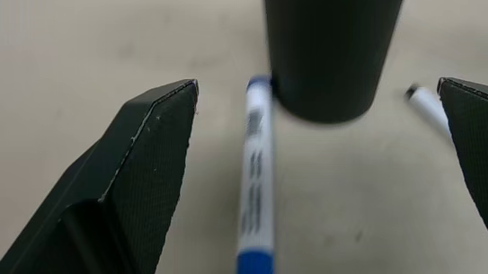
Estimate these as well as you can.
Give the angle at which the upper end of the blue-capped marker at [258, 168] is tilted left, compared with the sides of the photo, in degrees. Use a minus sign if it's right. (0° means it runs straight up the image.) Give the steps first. Ends: upper [261, 76]; lower [255, 273]
Result: -2
